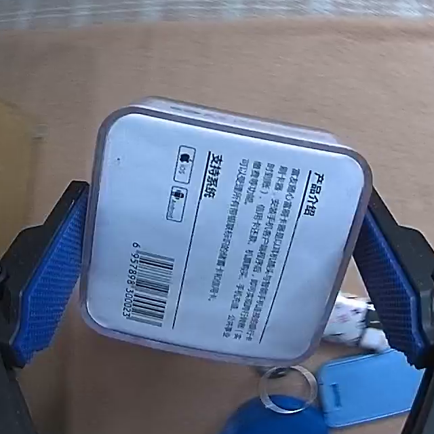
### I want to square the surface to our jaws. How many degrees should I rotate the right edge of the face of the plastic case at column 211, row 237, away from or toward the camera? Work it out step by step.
Normal (right, down, forward): (-0.06, 0.34, -0.94)
Line between the fingertips: (1.00, 0.00, 0.00)
Result: Turn it 4 degrees away from the camera.

